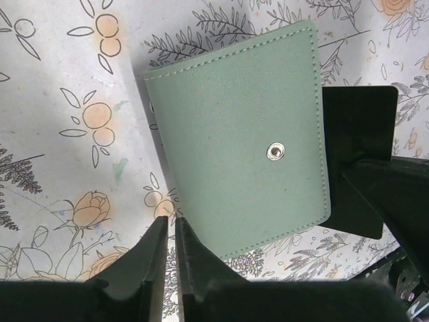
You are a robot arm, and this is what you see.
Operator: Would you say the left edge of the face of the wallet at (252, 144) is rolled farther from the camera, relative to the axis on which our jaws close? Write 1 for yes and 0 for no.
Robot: 0
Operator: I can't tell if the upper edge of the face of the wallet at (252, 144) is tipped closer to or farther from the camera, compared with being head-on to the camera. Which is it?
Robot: Closer to the camera.
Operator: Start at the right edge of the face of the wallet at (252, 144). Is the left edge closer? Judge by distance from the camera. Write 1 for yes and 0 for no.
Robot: 1
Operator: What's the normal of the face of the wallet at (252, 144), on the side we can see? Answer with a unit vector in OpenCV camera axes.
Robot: [0.29, 0.35, -0.89]
